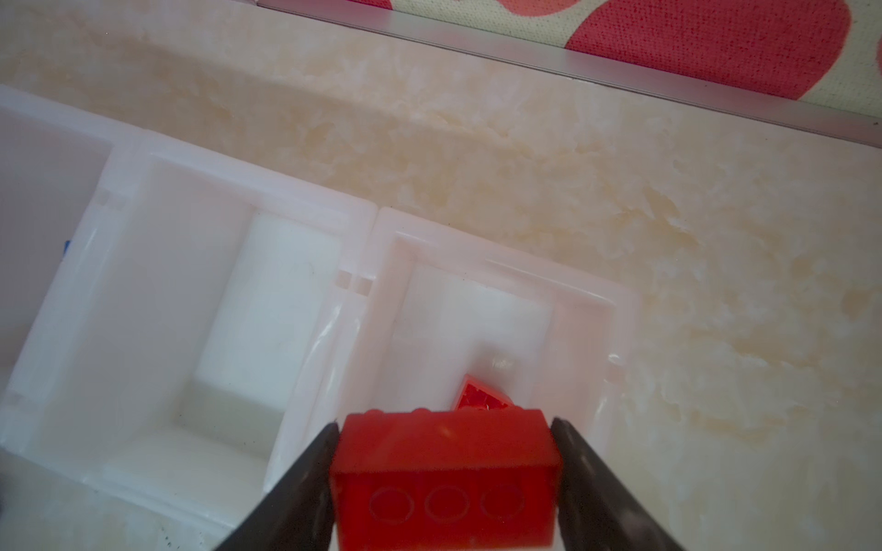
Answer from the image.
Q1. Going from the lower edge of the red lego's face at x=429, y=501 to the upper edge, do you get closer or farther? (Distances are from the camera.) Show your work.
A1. Normal (right, down, forward): [0.09, 0.21, -0.97]
Result: closer

